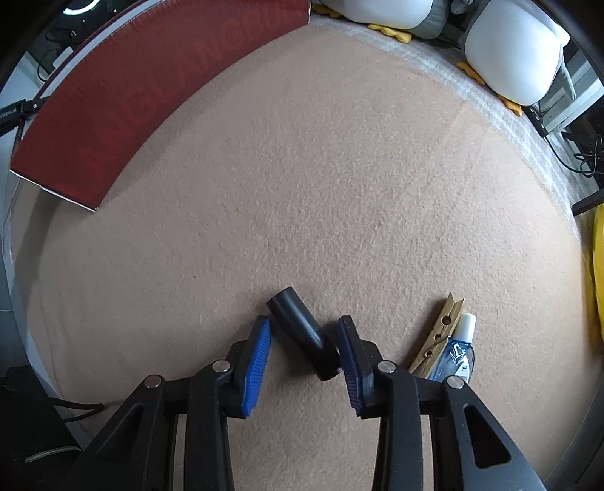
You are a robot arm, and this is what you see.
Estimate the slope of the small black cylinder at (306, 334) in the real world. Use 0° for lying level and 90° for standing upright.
3°
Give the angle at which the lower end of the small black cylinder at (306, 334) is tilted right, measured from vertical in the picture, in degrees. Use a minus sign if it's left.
37
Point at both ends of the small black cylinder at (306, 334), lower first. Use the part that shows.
(337, 374) and (276, 294)
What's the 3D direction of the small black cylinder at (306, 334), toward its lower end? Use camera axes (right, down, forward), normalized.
x=0.59, y=0.80, z=-0.12
